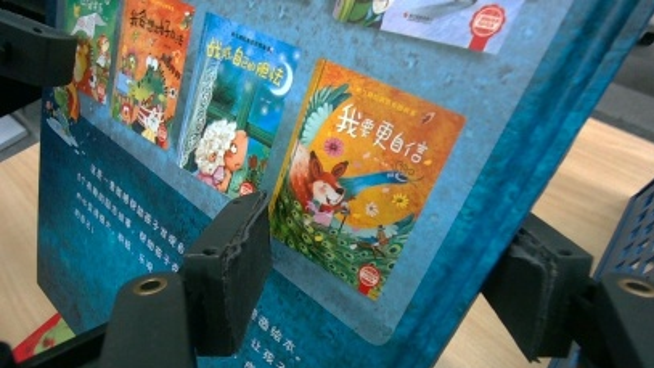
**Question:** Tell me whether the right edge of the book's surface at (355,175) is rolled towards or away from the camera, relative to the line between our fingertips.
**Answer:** towards the camera

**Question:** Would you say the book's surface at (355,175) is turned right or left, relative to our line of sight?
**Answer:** left

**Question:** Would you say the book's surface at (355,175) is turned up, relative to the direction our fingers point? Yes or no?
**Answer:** yes

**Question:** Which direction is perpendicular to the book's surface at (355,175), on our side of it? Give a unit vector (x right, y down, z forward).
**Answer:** (-0.53, 0.07, -0.85)

